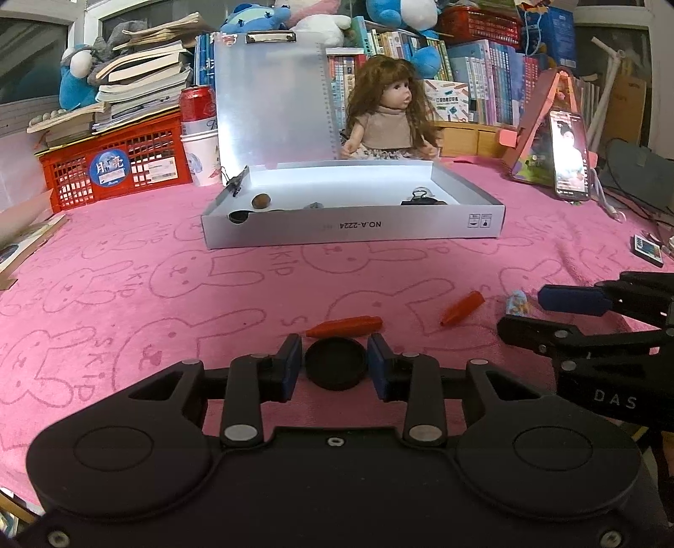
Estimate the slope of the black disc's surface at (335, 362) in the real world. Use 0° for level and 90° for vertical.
10°.

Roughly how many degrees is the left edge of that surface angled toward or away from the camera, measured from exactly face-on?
4° away from the camera.

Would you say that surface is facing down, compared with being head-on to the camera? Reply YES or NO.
NO

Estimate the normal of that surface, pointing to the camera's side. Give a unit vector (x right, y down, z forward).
[-0.05, -0.74, -0.67]

